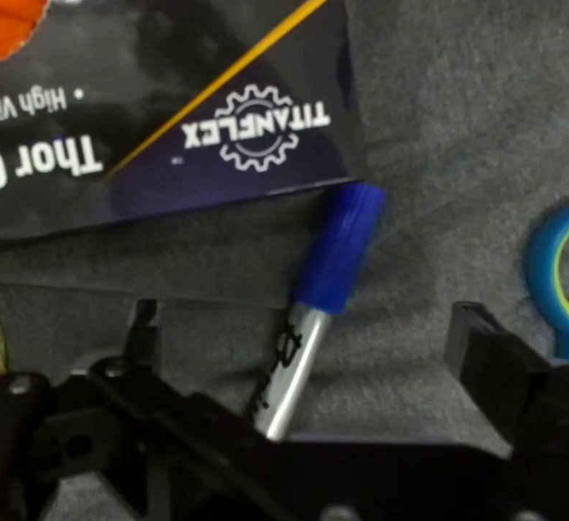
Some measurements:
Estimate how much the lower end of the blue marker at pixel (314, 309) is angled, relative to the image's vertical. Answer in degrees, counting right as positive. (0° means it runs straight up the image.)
-22

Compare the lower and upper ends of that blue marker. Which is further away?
the lower end

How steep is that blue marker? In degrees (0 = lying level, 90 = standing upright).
4 degrees

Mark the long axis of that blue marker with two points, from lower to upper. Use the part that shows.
(263, 435) and (365, 182)

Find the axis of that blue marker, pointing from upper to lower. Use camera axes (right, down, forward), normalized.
(-0.35, 0.93, 0.13)

